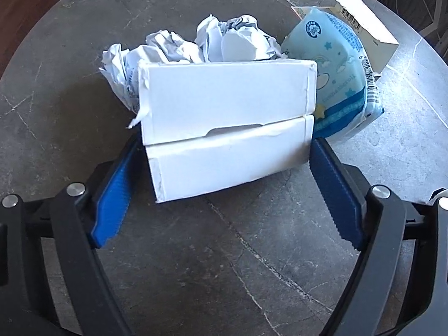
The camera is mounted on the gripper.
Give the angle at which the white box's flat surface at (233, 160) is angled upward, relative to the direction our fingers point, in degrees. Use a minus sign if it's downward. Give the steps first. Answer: Normal (right, down, forward): (0.33, 0.40, -0.85)
Fingers: (0.00, -0.60, 0.80)
Result: 12
